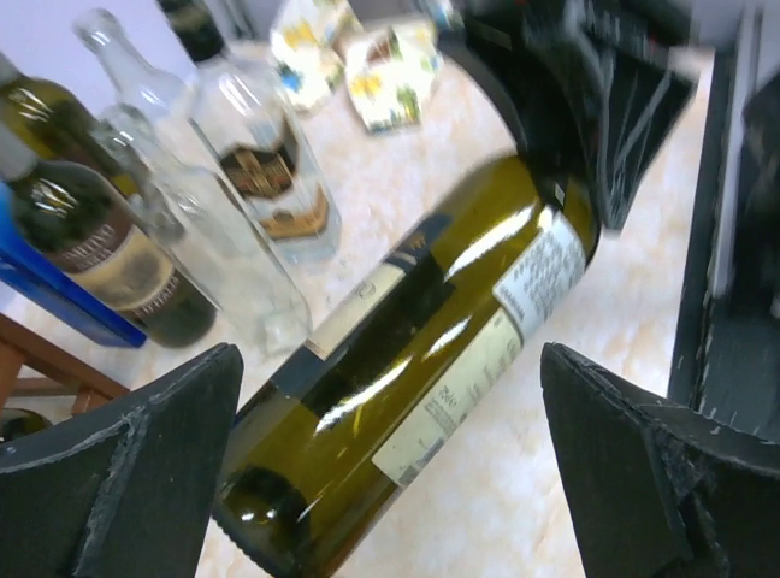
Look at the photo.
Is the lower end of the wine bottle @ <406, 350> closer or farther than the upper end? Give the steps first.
Ends: lower <243, 550>; upper <559, 162>
Axis, upper to lower (right, down, forward): (-0.63, 0.73, -0.27)
Result: Closer.

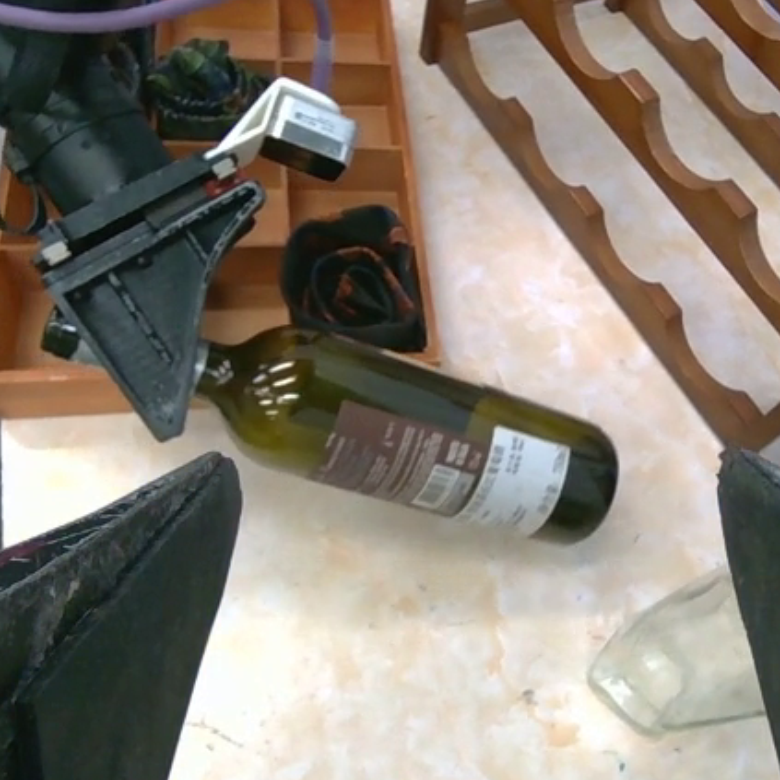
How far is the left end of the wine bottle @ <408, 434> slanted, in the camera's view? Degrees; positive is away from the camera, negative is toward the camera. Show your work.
Ends: left <195, 370>; right <614, 494>
Axis, right to left (right, down, forward): (-0.93, -0.29, -0.23)
Result: -16

